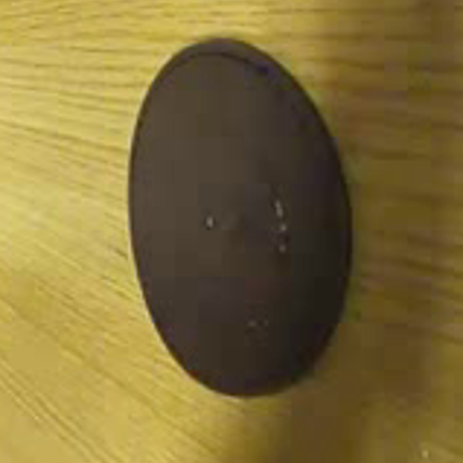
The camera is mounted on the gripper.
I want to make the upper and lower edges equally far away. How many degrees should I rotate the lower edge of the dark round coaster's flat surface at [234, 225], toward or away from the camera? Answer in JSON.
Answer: {"turn": "toward", "degrees": 9}
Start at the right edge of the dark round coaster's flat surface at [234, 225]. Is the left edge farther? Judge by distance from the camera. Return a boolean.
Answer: True
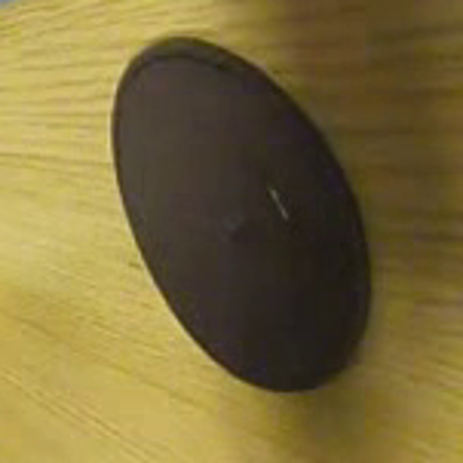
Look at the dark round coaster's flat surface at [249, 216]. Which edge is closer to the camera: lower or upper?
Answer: Upper.
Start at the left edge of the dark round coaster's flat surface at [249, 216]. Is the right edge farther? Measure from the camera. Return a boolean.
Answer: False
